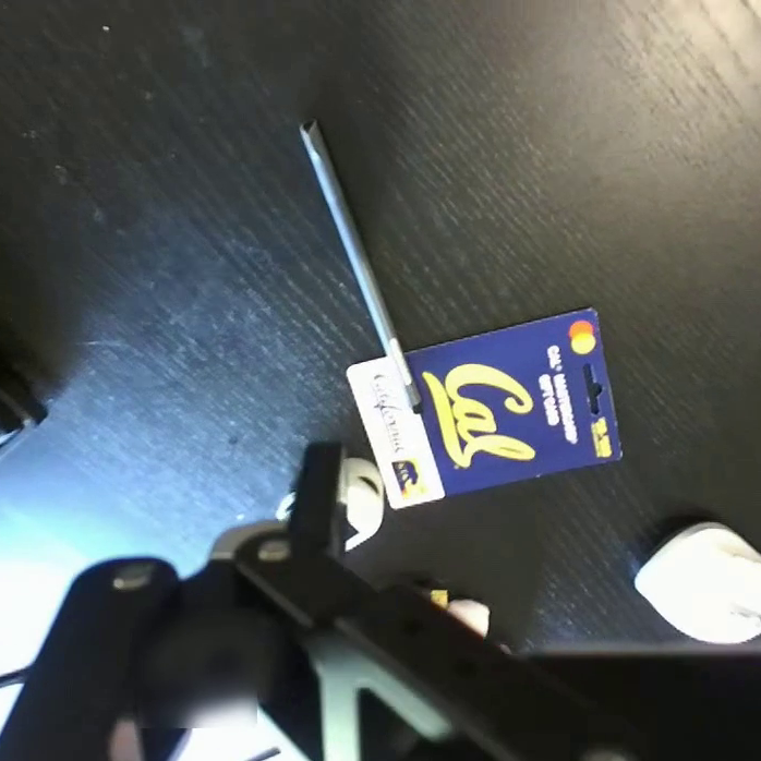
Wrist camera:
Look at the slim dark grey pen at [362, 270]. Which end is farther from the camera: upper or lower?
The lower end.
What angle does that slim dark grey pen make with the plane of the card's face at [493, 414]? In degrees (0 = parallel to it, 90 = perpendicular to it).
2°.
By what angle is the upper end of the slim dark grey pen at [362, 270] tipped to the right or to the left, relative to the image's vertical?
21° to the left.
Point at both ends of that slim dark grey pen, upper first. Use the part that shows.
[305, 122] and [416, 409]
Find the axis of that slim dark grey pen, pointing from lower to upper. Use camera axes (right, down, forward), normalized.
(-0.35, -0.86, -0.37)
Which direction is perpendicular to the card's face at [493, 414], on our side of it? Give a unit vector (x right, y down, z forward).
(-0.06, 0.44, -0.90)
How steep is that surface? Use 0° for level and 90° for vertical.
0°.
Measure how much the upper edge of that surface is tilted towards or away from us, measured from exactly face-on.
28° towards us.
